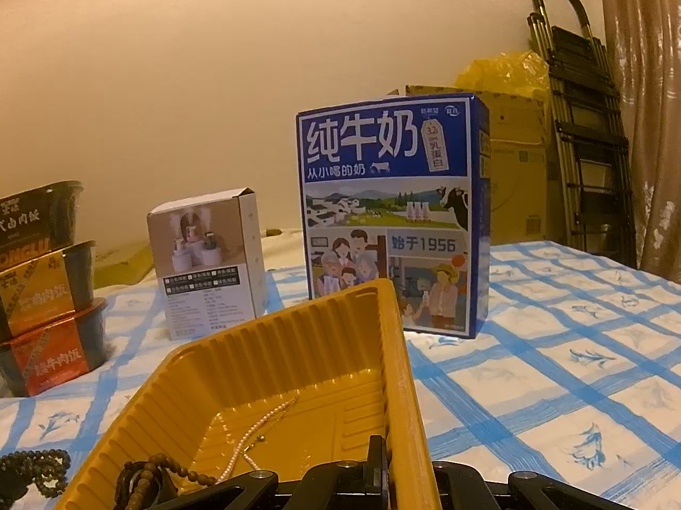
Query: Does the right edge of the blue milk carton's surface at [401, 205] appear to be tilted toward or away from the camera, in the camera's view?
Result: toward
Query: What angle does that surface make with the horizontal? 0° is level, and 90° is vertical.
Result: 89 degrees
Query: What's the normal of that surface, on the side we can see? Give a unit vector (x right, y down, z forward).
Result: [-0.49, 0.19, -0.85]
